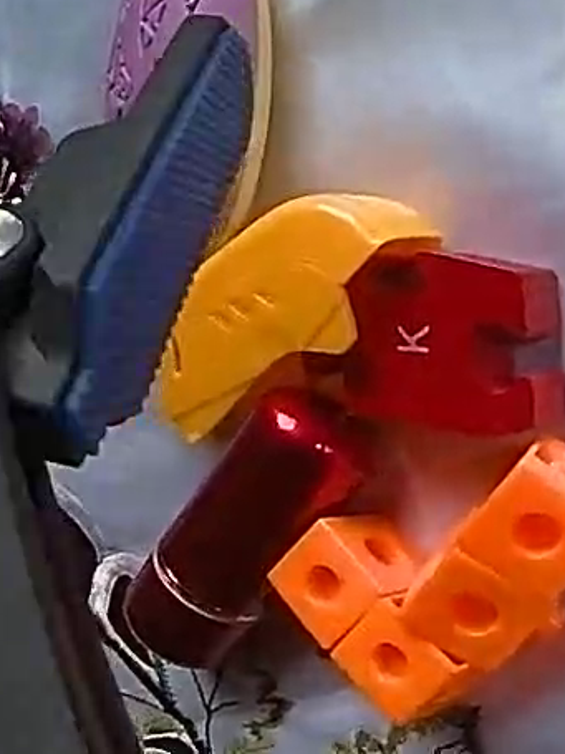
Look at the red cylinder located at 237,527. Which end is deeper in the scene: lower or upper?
the lower end
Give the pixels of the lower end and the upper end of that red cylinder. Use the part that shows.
136,640 and 336,408
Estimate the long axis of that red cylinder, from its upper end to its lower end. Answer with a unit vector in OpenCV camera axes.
(-0.55, 0.74, 0.39)
